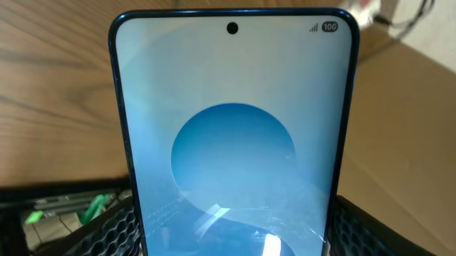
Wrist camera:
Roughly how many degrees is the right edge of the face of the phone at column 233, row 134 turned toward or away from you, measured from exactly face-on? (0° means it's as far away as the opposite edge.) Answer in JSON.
{"direction": "none", "degrees": 0}
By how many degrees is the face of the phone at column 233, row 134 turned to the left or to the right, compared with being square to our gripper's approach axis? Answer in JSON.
{"direction": "left", "degrees": 1}
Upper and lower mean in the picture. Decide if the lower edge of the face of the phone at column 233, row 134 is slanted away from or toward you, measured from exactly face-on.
away
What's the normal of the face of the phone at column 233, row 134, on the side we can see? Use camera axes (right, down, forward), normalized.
(-0.02, 0.28, -0.96)
